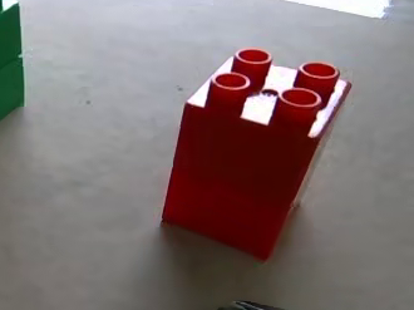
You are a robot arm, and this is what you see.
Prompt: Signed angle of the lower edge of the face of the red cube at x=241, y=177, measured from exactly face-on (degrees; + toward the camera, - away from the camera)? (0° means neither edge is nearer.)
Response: -27

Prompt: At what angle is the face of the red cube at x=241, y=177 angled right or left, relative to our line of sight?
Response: 16° left.

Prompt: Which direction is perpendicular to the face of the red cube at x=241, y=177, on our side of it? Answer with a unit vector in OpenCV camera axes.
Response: (-0.29, 0.41, -0.86)

